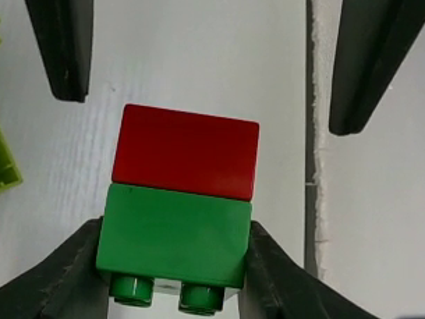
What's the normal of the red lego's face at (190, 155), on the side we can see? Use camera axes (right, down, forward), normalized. x=0.10, y=-0.34, z=-0.93
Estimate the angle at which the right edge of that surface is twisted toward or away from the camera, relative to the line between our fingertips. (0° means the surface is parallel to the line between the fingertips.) Away by 5°.
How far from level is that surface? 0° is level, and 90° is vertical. 28°.
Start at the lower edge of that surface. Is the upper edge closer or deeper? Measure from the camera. Deeper.
